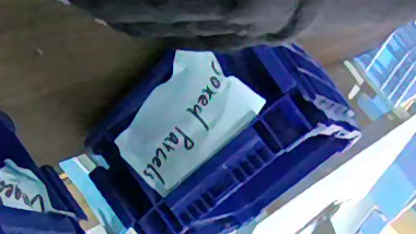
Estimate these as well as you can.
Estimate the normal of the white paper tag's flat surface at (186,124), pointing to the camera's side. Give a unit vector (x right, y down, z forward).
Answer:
x=-0.32, y=0.14, z=-0.94
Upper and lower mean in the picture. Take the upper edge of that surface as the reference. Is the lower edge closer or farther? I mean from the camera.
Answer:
farther
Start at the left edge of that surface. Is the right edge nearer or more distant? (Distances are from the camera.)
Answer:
nearer
